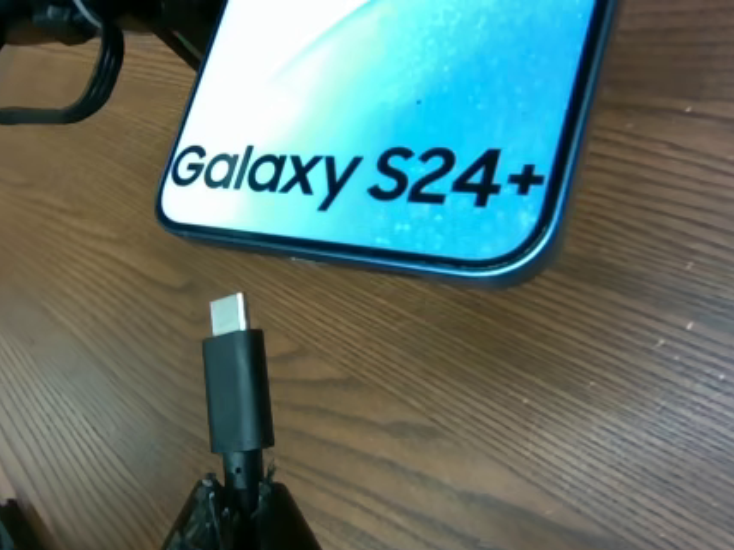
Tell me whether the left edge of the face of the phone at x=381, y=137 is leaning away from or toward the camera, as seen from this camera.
Away.

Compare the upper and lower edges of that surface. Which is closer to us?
Lower.

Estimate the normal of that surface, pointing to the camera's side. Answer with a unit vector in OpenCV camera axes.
x=-0.38, y=-0.32, z=-0.87

